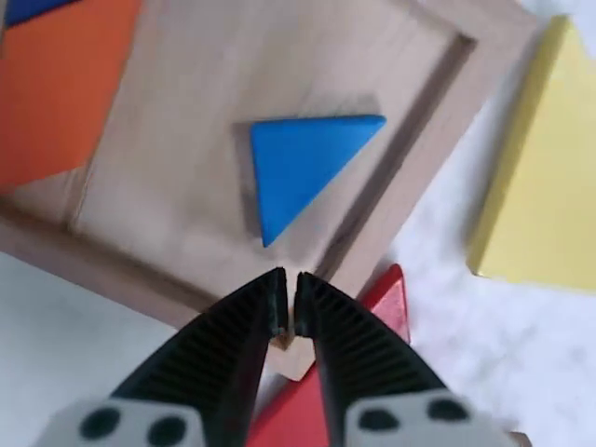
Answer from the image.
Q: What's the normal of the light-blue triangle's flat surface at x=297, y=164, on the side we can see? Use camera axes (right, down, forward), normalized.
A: [-0.04, 0.40, -0.92]
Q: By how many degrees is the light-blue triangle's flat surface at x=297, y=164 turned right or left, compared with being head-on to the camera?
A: 2° left.
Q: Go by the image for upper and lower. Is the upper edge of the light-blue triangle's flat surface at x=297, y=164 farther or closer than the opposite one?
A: Closer.
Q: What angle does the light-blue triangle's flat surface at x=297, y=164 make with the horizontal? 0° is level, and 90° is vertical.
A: 1°.
